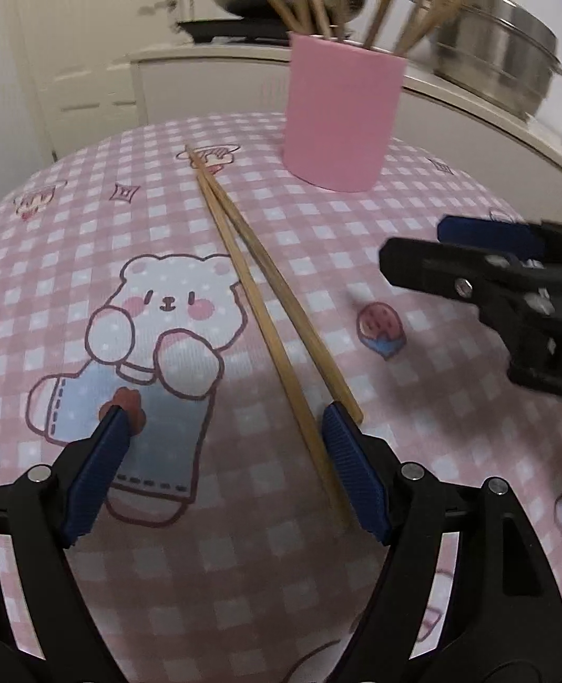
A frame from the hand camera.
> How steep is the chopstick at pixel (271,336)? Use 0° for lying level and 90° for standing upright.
0 degrees
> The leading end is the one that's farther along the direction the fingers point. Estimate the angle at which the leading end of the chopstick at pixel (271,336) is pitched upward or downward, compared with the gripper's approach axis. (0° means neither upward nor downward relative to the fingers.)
40 degrees upward
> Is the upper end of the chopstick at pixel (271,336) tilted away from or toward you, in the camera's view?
away from me
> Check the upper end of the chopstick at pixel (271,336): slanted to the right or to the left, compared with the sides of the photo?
to the left
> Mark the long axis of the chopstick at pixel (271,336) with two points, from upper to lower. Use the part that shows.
(186,146) and (345,528)
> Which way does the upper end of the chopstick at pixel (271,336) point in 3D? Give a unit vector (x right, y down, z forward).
[-0.35, -0.82, 0.46]
